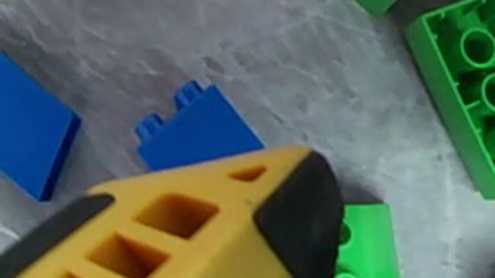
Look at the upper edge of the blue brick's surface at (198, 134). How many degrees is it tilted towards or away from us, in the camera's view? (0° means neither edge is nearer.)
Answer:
4° away
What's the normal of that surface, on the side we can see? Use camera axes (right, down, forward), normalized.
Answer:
[0.06, -0.08, -1.00]
